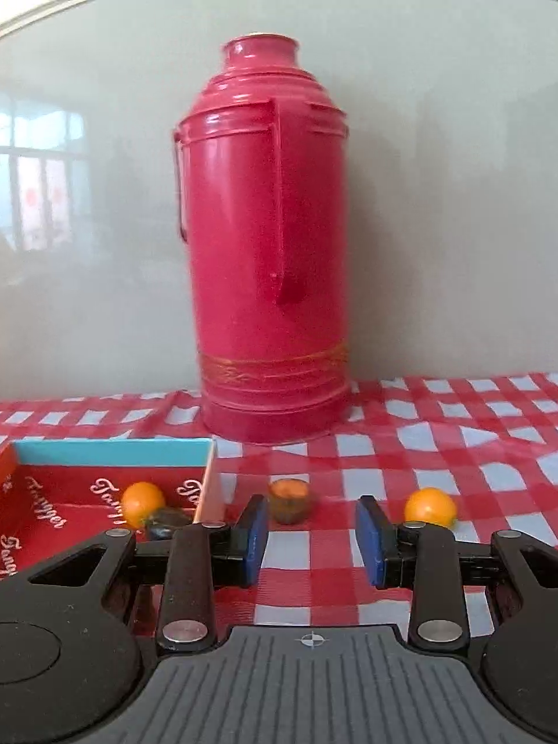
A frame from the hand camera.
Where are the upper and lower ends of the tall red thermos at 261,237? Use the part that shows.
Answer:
254,33 and 276,445
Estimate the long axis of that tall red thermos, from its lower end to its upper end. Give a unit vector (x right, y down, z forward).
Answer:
x=-0.06, y=-0.92, z=-0.38
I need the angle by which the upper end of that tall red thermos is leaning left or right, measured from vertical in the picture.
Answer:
3 degrees left
